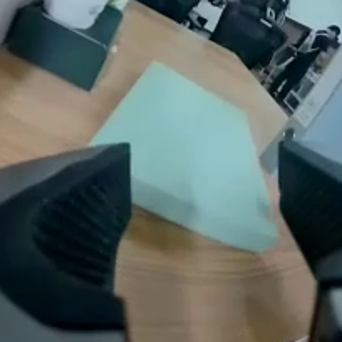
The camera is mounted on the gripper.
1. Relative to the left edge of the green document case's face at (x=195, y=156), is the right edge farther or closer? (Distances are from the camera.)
Farther.
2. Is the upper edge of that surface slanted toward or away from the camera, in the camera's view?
Away.
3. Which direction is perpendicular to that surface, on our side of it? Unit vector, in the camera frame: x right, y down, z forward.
(0.47, -0.62, -0.62)
